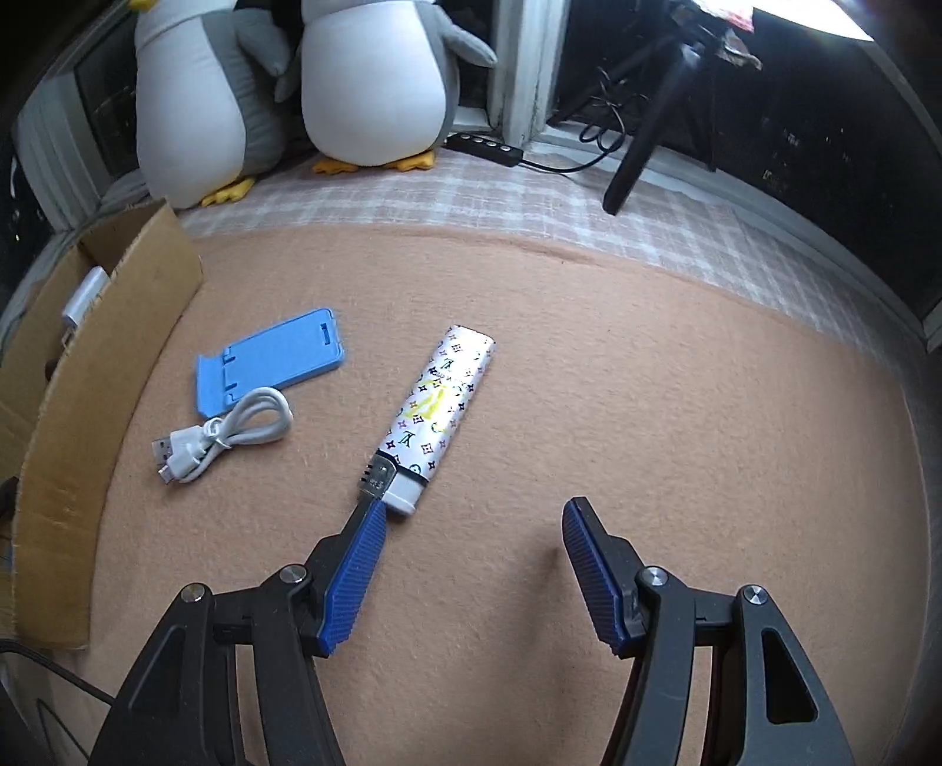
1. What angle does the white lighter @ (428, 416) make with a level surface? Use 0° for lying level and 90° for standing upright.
0 deg
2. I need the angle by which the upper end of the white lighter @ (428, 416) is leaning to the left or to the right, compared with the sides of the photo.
to the right by 29 deg
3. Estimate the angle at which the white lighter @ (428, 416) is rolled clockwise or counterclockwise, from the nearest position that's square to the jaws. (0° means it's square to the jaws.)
clockwise by 31 deg
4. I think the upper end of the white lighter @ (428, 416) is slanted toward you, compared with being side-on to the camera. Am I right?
no
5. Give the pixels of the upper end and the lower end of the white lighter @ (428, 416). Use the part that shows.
(476, 329) and (381, 503)
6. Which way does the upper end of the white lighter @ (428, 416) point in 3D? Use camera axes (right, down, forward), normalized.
(0.41, -0.78, 0.47)
